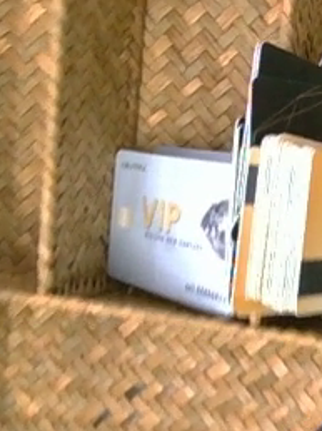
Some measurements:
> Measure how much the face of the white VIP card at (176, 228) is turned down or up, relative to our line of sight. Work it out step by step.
Normal (right, down, forward): x=-0.76, y=-0.10, z=-0.64
Result: Up by 7 degrees
